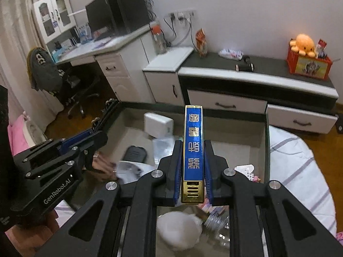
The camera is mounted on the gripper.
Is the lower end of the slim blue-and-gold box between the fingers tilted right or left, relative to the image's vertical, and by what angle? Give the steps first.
Ends: lower x=192, y=204; upper x=195, y=104
Result: 2 degrees left.
